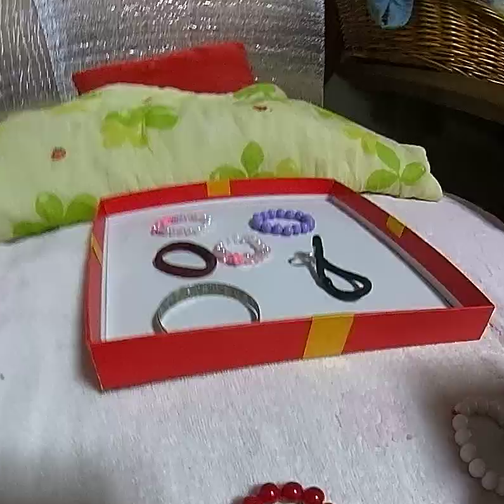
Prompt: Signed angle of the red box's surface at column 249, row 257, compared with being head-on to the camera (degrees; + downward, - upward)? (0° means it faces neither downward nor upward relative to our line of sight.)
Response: -63

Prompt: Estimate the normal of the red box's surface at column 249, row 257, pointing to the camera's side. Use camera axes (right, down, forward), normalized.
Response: (0.03, -0.90, -0.44)

